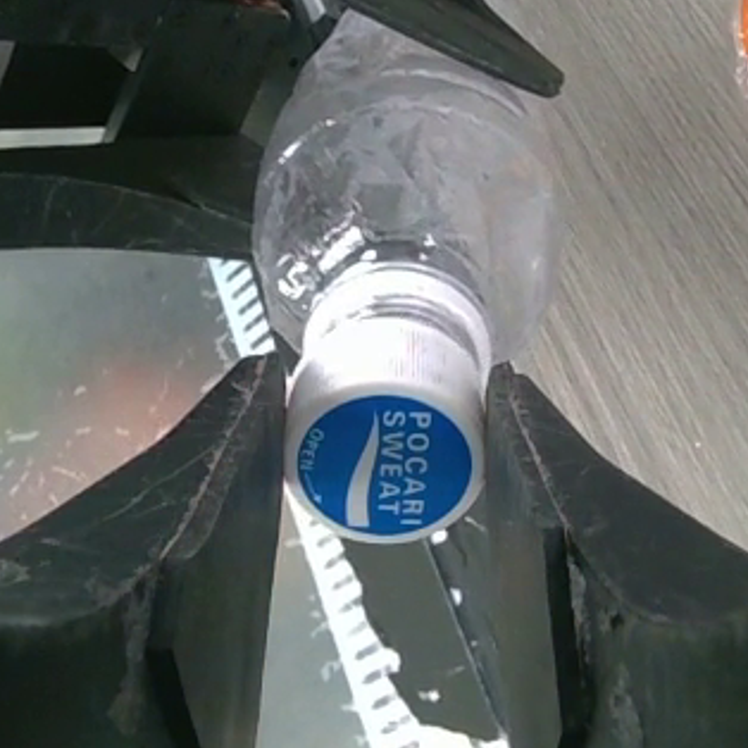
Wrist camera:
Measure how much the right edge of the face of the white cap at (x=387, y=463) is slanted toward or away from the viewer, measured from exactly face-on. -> 0 deg.
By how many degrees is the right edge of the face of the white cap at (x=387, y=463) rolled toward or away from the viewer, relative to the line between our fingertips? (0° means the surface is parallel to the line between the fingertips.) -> 1 deg away from the viewer.
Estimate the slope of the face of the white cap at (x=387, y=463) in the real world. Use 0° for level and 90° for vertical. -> 47 deg.
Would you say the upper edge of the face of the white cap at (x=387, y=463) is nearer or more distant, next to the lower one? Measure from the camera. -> Nearer.
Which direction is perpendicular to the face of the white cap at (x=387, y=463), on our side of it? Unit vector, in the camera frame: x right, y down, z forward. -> [-0.01, 0.42, -0.91]
